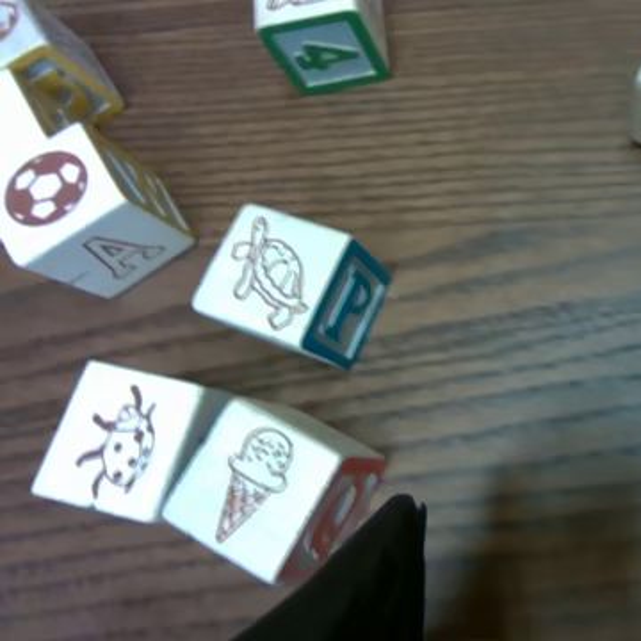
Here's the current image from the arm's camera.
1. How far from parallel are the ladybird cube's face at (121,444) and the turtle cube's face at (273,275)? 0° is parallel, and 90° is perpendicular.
0 deg
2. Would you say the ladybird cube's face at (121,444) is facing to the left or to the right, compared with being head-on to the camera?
to the left
